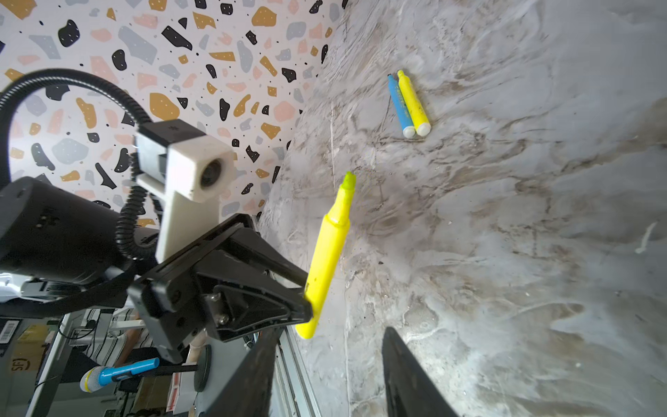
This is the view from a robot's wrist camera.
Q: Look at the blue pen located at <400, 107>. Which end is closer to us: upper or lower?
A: lower
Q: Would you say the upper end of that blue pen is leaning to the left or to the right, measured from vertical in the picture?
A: left
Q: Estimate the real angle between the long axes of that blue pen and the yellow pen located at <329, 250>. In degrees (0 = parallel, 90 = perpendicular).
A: 63 degrees
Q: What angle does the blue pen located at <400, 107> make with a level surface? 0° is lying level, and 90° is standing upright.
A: 0 degrees
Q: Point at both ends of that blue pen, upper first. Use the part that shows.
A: <389, 74> and <411, 137>
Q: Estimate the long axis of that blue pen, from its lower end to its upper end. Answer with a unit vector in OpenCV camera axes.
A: x=-0.08, y=-0.84, z=0.54
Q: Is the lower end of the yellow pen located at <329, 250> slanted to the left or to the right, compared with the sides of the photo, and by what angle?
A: left by 16 degrees
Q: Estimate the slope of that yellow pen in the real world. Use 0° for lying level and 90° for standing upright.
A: 17 degrees
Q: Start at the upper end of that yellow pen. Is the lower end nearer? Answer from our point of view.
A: nope
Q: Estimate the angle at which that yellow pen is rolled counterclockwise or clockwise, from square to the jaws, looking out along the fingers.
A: CW by 13 degrees
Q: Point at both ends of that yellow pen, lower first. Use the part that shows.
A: <304, 338> and <350, 172>
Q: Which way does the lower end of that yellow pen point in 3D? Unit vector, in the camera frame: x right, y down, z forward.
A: x=-0.24, y=0.86, z=0.45
